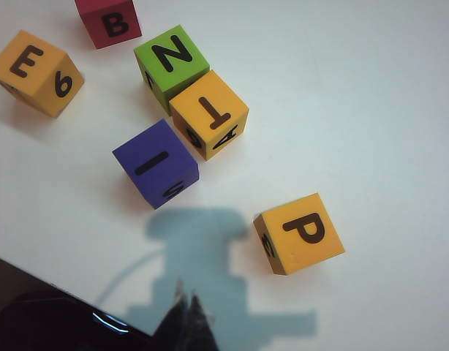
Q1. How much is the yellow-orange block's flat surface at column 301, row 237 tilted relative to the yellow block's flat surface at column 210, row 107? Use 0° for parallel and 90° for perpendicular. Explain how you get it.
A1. Normal (right, down, forward): (0.05, -0.28, -0.96)
Other normal: (0.05, -0.27, -0.96)
Result: 1°

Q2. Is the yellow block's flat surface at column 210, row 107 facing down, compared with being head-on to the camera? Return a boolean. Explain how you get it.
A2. Normal (right, down, forward): (0.05, -0.27, -0.96)
Result: false

